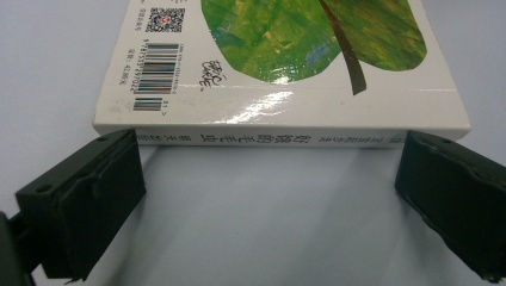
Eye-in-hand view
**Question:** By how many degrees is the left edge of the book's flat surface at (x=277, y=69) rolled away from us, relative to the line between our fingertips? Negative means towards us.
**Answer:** -1

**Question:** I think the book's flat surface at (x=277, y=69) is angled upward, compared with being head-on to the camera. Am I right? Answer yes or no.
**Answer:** Yes

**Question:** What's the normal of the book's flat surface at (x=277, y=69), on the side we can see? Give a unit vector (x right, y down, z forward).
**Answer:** (0.01, -0.37, -0.93)

